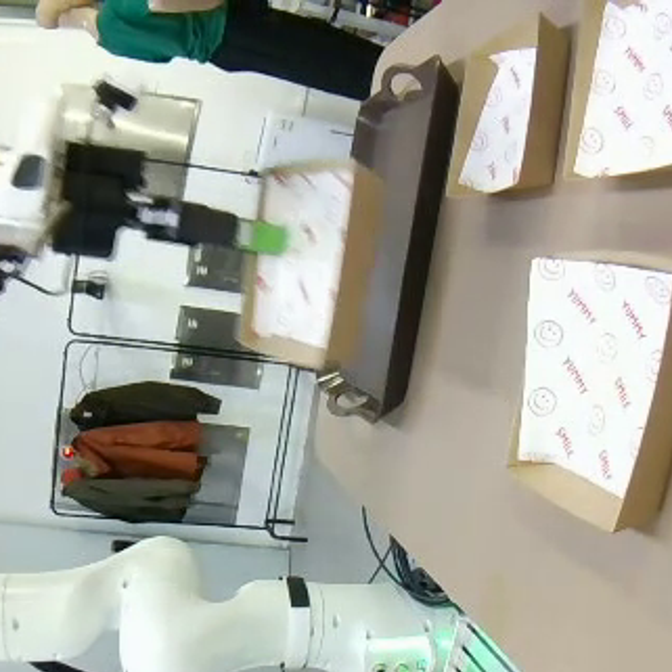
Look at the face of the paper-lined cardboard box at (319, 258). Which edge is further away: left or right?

The left edge

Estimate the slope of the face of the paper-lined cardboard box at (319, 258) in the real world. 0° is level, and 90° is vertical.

25 deg

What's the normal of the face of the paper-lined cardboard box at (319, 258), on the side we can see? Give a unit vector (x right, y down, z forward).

[-0.77, -0.07, -0.63]

